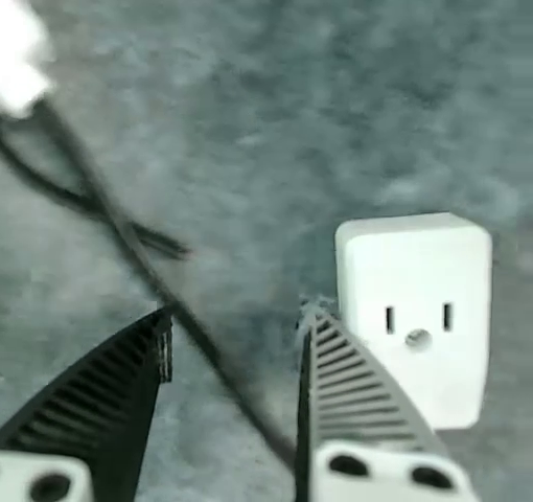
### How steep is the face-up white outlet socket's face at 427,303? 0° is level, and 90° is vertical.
5°

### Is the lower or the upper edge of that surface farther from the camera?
Lower

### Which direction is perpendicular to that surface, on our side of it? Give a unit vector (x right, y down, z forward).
x=0.00, y=0.22, z=-0.98

